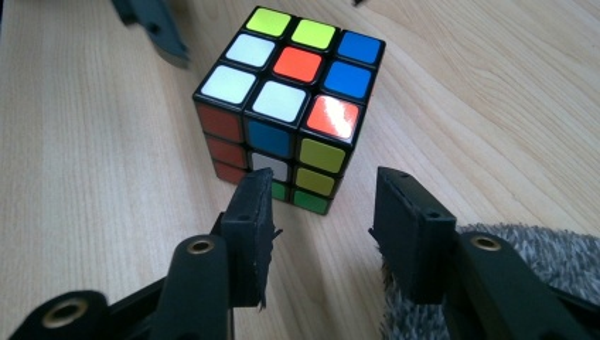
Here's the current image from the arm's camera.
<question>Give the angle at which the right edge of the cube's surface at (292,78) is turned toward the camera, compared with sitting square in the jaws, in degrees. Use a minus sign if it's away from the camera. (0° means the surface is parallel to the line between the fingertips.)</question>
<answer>-3</answer>
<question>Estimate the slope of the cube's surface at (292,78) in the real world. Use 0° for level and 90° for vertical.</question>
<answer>2°</answer>
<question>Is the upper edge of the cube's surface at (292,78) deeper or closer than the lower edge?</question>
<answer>Deeper</answer>
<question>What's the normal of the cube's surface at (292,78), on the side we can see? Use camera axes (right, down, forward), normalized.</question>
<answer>x=0.07, y=-0.47, z=-0.88</answer>
